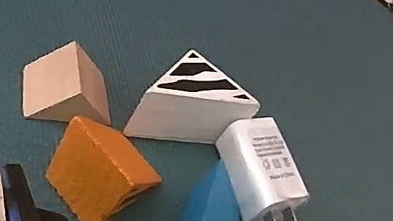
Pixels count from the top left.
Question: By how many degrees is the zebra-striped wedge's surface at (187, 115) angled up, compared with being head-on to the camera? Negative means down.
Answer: -51

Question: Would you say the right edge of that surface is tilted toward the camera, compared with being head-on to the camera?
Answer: no

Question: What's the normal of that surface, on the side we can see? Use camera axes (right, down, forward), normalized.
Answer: (0.24, 0.75, -0.61)

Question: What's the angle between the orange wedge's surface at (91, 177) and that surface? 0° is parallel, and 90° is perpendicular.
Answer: 50 degrees

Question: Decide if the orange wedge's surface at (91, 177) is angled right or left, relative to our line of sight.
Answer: left

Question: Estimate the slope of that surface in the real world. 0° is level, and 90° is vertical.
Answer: 87 degrees

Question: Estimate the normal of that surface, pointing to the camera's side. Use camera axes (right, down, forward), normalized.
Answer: (-0.51, 0.39, -0.76)

